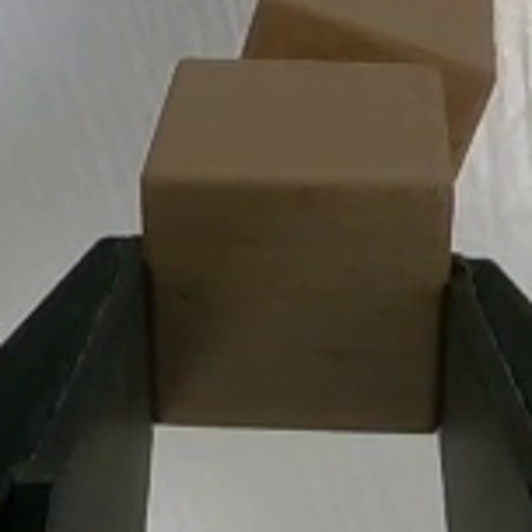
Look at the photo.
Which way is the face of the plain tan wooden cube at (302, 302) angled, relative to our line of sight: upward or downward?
Down.

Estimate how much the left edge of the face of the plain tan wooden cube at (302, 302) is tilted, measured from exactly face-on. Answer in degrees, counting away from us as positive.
2

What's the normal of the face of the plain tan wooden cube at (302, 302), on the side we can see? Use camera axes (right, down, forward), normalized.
x=-0.06, y=0.54, z=-0.84

